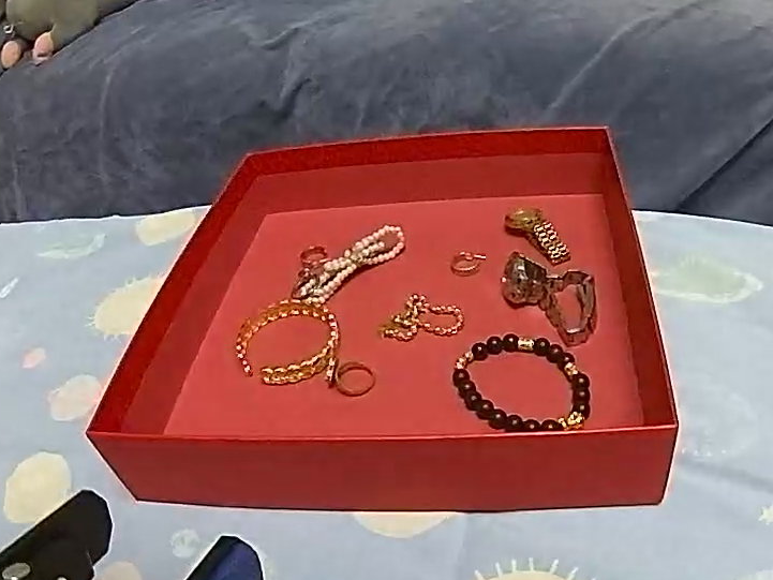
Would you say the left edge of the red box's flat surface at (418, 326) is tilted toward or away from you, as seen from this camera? Away.
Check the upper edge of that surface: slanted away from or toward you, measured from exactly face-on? Away.
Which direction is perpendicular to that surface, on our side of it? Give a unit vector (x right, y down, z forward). (-0.18, -0.77, -0.62)
